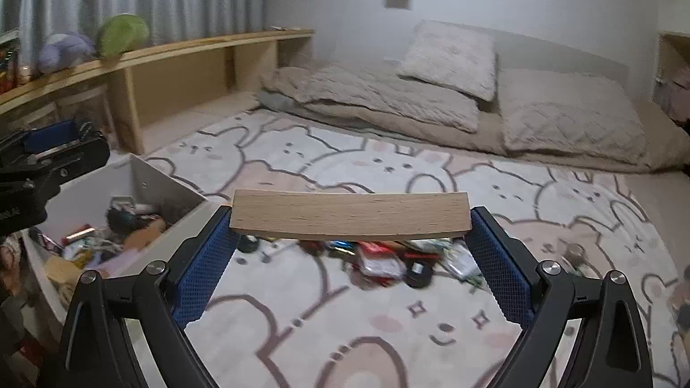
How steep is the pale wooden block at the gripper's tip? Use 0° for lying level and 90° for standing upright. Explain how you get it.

Ends: right (470, 215); left (232, 209)
Axis, left to right (right, down, forward): [1.00, 0.03, 0.02]
Up: [0.02, -0.82, -0.57]
Result: 1 degree

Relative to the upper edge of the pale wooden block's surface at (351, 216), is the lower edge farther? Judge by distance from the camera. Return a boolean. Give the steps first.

Normal (right, down, forward): [0.03, -0.30, -0.95]
Result: false

